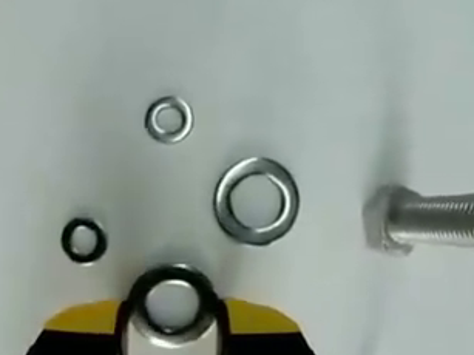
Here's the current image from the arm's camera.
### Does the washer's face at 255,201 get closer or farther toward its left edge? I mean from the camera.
closer

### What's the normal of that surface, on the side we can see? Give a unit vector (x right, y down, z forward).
(0.21, -0.08, -0.98)

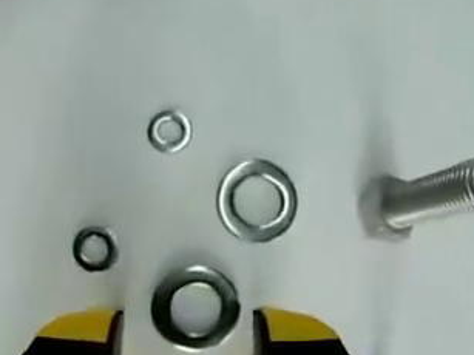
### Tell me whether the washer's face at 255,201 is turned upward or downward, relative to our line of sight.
up

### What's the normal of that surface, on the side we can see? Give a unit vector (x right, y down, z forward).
(0.22, -0.22, -0.95)

